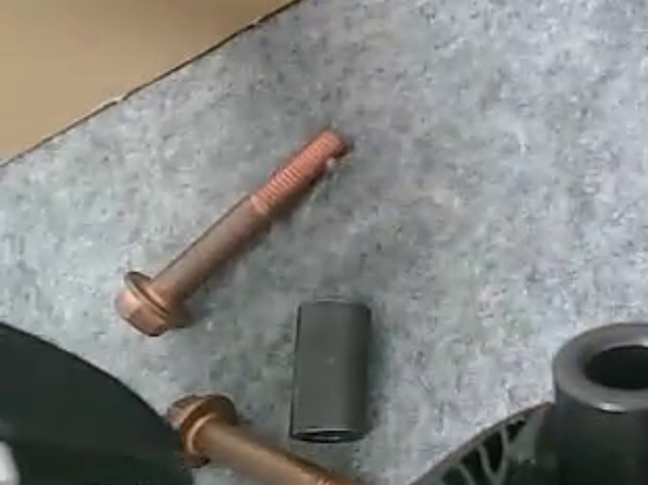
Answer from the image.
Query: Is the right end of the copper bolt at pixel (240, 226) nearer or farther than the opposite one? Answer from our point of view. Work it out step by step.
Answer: Ends: right (342, 137); left (130, 322)
Axis, left to right (right, down, forward): [0.72, -0.69, -0.10]
Result: Nearer
